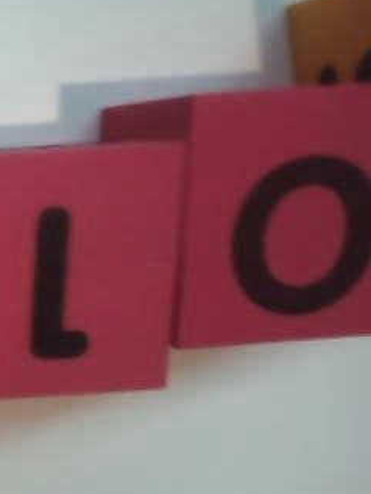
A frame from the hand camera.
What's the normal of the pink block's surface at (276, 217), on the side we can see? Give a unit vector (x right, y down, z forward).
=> [0.41, 0.13, -0.90]
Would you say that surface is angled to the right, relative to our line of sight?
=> yes
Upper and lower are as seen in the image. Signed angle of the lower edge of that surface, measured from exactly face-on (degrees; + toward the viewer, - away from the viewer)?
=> -7
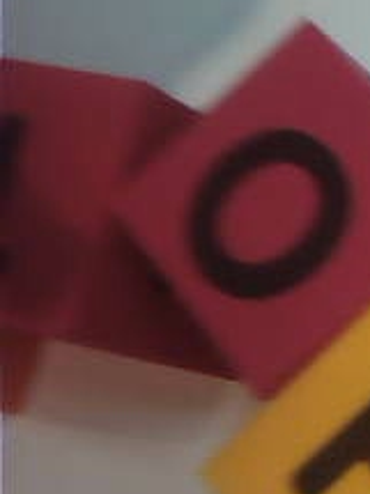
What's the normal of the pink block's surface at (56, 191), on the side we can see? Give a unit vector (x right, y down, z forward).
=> [-0.57, -0.30, -0.77]
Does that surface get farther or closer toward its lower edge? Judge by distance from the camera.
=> closer
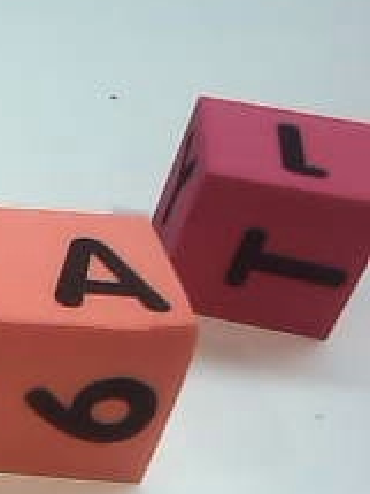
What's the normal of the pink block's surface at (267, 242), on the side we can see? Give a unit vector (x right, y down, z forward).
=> [0.02, 0.56, -0.83]
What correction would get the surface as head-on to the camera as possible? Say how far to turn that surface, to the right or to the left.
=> turn it 5° left
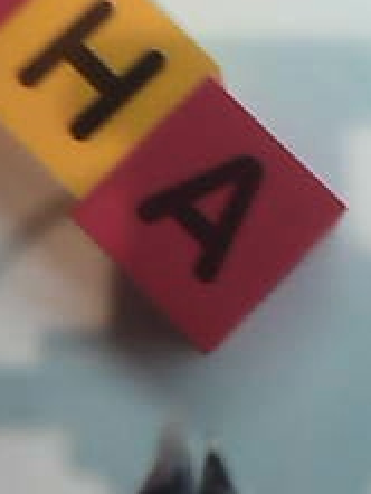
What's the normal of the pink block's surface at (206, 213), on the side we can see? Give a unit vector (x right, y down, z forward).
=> [-0.08, -0.08, -0.99]
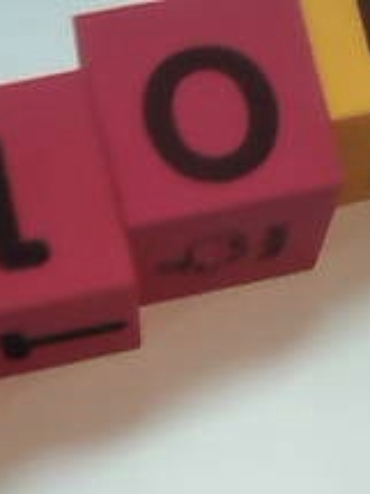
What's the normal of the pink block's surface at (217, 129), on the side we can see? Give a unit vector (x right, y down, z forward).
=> [0.02, -0.37, -0.93]
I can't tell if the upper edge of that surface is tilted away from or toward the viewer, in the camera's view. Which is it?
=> away
